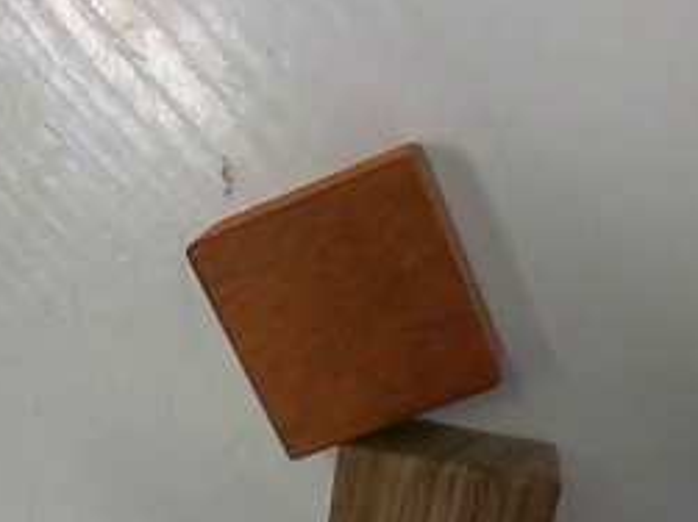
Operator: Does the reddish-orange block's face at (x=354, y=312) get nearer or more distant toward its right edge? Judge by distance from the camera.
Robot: Nearer
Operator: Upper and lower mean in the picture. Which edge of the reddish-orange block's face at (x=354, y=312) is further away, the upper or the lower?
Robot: Lower
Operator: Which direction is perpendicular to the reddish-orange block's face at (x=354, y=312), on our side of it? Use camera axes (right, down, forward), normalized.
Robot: (-0.14, 0.21, -0.97)
